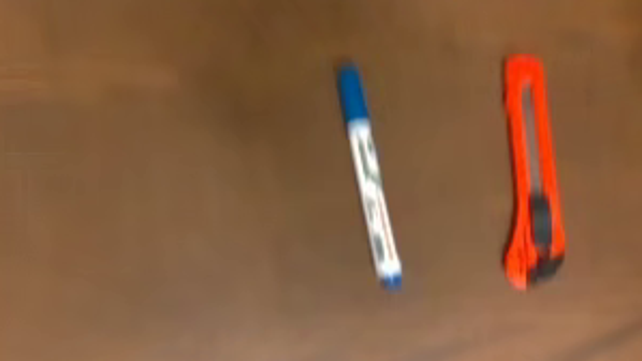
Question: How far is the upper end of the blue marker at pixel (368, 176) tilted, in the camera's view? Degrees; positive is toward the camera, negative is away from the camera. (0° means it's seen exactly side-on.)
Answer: -9

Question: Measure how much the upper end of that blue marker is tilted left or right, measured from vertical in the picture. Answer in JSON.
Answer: {"direction": "left", "degrees": 11}

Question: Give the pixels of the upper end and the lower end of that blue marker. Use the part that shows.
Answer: (346, 64) and (390, 289)

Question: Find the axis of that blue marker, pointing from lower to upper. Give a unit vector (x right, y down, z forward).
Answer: [-0.18, -0.97, 0.16]

